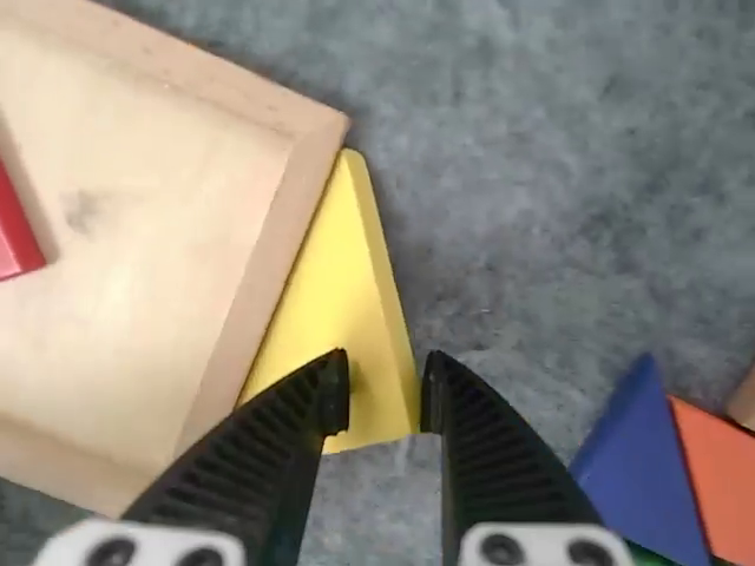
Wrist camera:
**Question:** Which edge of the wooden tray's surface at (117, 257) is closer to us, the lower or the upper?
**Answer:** the upper edge

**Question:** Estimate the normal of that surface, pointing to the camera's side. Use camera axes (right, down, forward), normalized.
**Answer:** x=-0.04, y=0.23, z=-0.97

